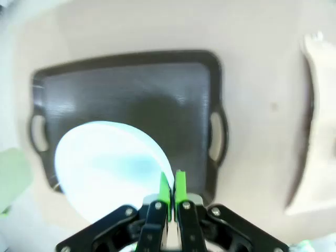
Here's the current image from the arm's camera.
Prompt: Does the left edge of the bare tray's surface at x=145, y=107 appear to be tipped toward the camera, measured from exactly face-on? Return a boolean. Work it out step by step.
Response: Normal (right, down, forward): x=-0.14, y=0.22, z=-0.97
Result: False

